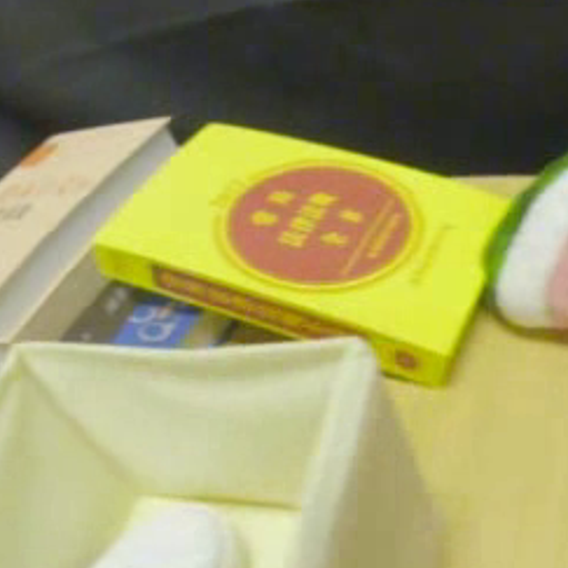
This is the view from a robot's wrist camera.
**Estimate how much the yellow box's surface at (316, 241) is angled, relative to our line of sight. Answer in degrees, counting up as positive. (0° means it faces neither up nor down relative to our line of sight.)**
44

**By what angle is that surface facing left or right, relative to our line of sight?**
3° right

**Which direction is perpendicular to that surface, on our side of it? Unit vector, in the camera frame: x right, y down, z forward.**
x=0.00, y=-0.64, z=-0.77

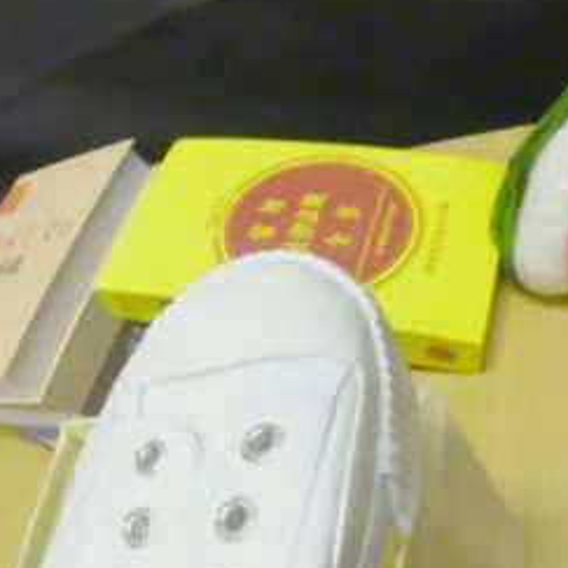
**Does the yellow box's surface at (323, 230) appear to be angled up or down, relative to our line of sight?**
up

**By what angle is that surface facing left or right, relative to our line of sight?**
6° left

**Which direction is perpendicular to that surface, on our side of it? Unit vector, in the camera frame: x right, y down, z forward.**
x=-0.13, y=-0.59, z=-0.80

